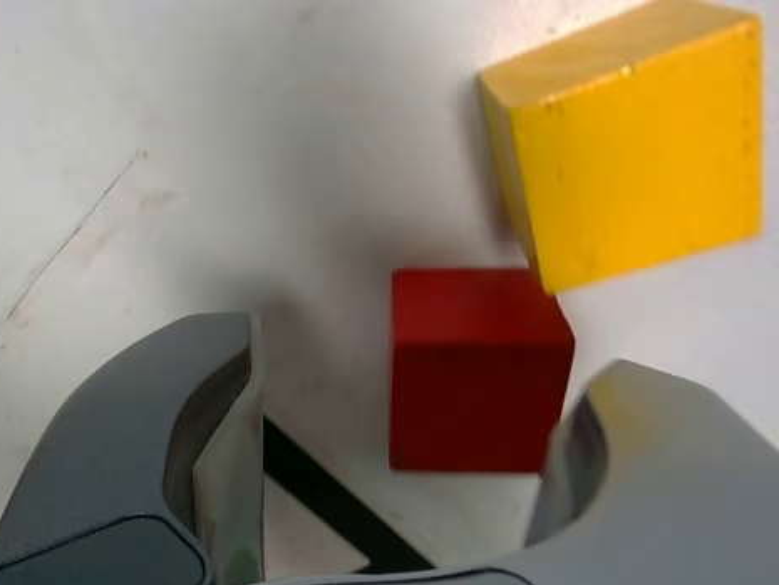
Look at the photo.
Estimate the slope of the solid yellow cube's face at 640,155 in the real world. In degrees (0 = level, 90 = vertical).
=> 3 deg
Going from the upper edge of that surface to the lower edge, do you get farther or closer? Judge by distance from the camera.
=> farther
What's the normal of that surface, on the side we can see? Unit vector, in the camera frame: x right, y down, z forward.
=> x=0.06, y=0.41, z=-0.91
